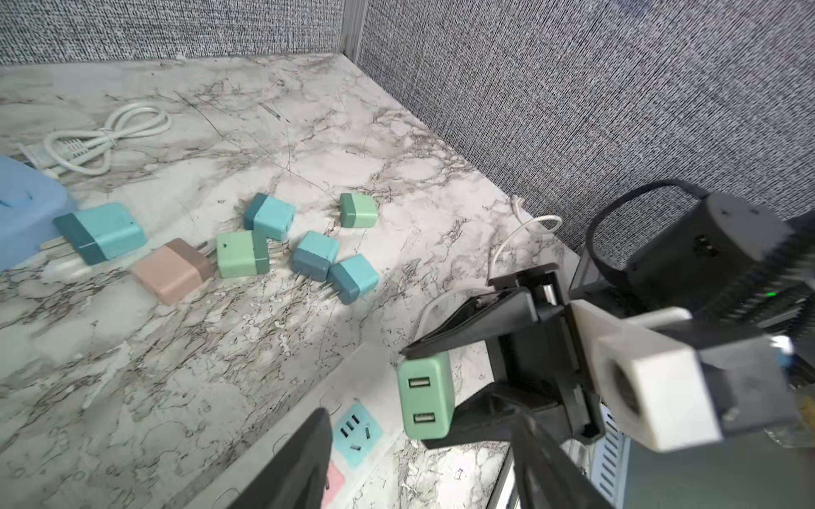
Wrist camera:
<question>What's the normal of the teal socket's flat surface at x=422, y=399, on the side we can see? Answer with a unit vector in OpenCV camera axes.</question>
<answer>(-0.21, -0.08, -0.97)</answer>
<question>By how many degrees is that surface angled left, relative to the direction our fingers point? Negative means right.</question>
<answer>12</answer>
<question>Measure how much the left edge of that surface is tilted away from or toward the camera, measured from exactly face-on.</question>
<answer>10 degrees away from the camera</answer>
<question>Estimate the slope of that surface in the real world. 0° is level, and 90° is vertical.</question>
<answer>46 degrees</answer>
